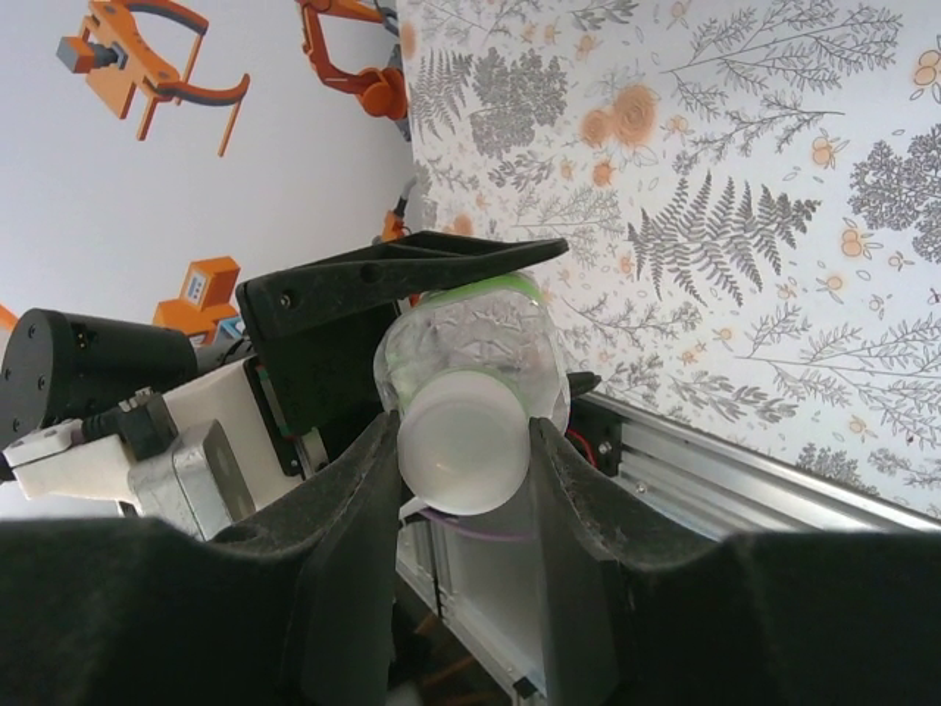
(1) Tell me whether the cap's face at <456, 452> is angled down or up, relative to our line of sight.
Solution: down
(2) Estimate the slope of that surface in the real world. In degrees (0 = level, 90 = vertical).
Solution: 57°
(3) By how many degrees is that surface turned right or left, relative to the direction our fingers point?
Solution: 0°
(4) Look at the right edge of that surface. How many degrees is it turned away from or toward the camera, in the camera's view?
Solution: 2° toward
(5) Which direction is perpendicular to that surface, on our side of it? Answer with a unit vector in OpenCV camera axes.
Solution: [-0.01, 0.10, -1.00]
